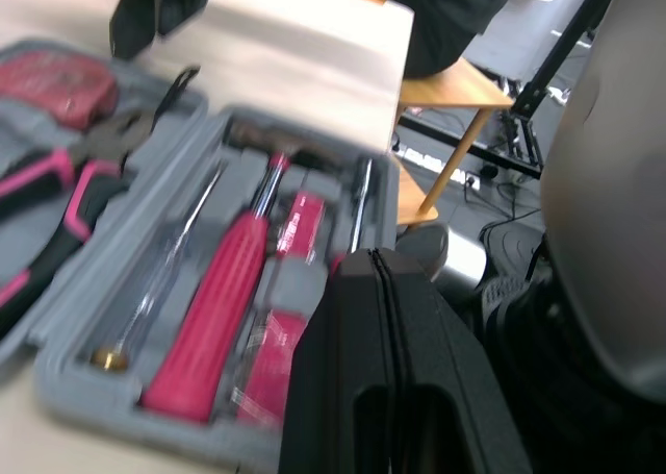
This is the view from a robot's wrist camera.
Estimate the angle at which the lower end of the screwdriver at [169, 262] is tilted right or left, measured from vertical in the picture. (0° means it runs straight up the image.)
left by 27°
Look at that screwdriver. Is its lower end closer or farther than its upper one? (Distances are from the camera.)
closer
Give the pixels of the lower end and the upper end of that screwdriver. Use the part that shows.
[113, 373] and [220, 163]
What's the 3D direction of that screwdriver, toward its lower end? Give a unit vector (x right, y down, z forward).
x=-0.09, y=0.70, z=-0.71
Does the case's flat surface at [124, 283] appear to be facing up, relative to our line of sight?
yes
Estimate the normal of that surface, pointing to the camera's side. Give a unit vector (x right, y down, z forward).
x=0.28, y=-0.65, z=-0.70
